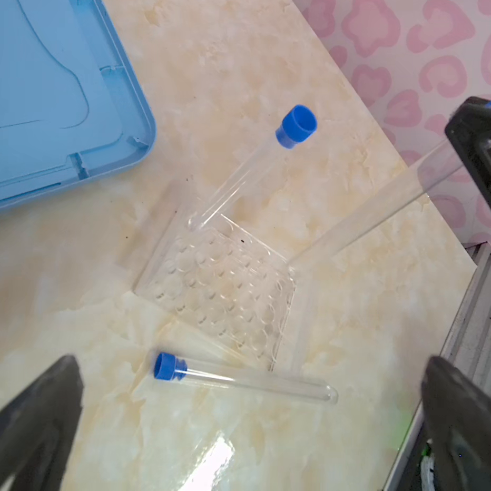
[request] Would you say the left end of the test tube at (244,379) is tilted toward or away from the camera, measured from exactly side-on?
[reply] toward
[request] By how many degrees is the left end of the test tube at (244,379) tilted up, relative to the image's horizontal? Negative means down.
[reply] 10
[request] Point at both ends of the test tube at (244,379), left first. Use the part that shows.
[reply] (154,364) and (337,395)
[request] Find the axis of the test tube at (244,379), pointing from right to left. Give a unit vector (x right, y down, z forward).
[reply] x=-0.86, y=-0.27, z=-0.44
